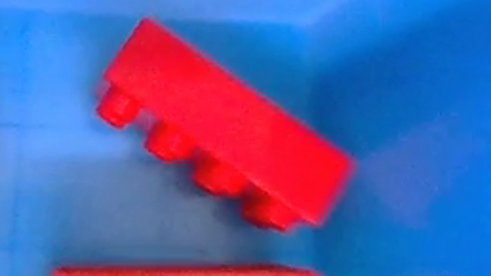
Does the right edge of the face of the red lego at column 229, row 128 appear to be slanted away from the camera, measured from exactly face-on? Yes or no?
yes

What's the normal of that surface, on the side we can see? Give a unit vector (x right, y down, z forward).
x=0.28, y=-0.07, z=-0.96

